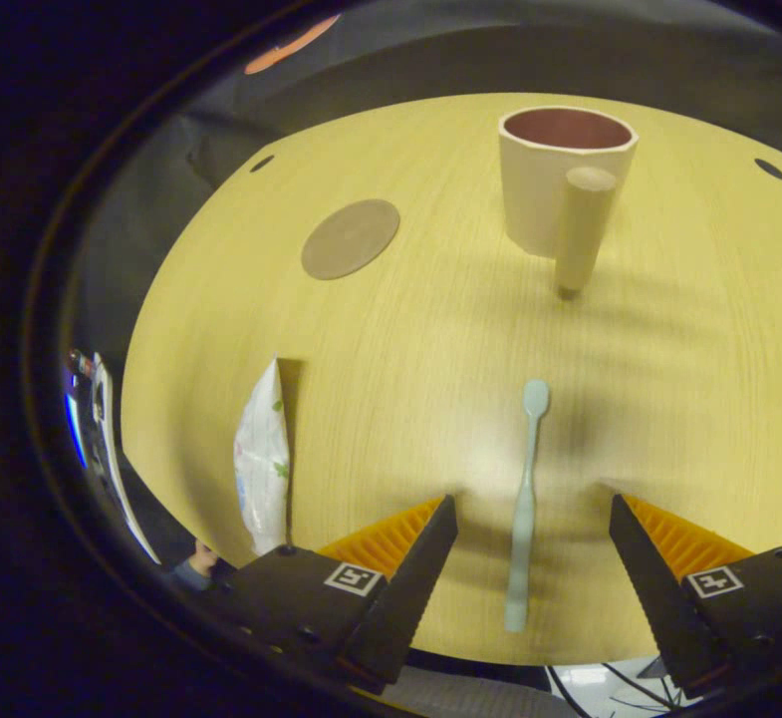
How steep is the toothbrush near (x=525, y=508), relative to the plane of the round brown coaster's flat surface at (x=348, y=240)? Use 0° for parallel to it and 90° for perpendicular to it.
0 degrees
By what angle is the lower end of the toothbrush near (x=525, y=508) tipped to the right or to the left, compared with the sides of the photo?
to the left by 6 degrees
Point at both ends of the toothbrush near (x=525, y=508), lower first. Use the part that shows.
(x=513, y=632) and (x=537, y=380)
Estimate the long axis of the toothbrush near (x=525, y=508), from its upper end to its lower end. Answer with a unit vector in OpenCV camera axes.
(-0.19, 0.94, -0.28)
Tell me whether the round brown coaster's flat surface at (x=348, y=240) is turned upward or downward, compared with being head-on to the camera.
upward
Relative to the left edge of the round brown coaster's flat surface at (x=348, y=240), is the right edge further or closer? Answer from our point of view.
closer
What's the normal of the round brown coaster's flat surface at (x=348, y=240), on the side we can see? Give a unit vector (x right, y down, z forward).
(-0.41, -0.33, -0.85)
